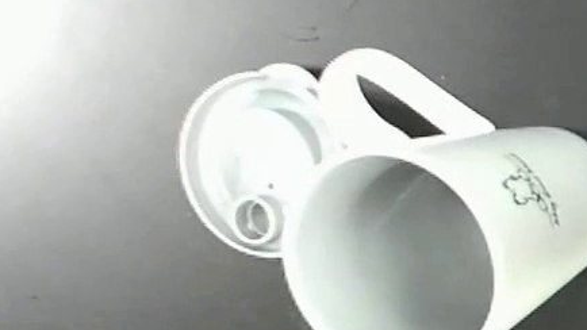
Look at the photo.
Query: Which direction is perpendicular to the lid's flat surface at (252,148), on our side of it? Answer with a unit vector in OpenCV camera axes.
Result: [-0.55, 0.10, -0.83]
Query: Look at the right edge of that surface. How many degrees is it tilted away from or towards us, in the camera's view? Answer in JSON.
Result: {"direction": "towards", "degrees": 35}
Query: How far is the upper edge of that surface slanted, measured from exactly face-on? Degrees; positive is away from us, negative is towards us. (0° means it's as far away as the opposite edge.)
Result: -6
